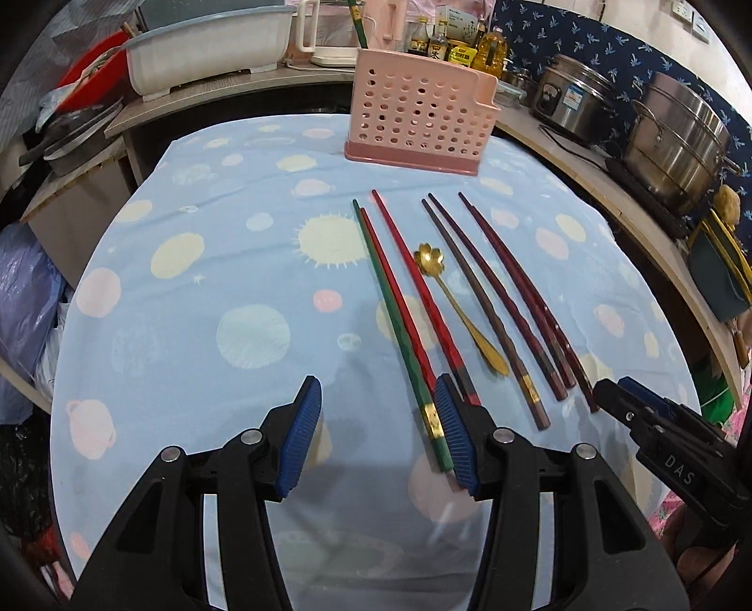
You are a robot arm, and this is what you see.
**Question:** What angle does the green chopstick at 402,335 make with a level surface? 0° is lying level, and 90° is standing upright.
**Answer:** 1 deg

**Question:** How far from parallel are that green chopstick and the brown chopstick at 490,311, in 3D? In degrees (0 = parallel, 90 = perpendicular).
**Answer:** 0 deg

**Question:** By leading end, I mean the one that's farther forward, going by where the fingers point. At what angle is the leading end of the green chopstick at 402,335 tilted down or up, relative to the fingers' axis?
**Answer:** up by 39 deg

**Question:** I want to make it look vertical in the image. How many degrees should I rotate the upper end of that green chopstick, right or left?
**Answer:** turn it right by 19 deg

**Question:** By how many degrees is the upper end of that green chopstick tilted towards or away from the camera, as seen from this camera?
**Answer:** away by 36 deg

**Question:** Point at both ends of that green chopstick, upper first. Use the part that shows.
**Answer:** 353,199 and 448,471

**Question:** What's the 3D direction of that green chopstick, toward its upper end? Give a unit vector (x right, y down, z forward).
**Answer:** [-0.25, -0.79, 0.57]

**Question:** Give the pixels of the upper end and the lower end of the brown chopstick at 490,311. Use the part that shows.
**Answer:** 422,199 and 545,429

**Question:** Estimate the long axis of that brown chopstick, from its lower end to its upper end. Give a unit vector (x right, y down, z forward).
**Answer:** [-0.25, -0.79, 0.56]

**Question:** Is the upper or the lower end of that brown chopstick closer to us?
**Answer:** lower

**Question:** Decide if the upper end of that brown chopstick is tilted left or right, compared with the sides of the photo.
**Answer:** left

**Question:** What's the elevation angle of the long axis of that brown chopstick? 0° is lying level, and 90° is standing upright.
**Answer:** 1 deg

